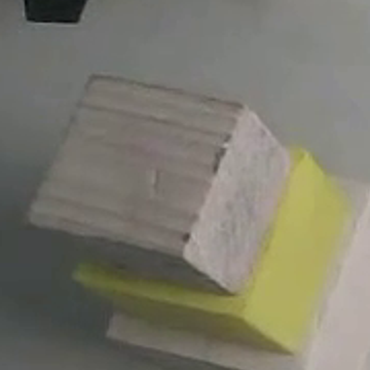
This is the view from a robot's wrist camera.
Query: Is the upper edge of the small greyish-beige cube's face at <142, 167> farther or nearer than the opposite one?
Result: Farther
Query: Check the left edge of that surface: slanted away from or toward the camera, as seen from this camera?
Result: Away from the camera
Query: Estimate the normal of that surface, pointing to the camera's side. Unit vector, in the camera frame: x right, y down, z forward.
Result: x=-0.37, y=-0.33, z=-0.87
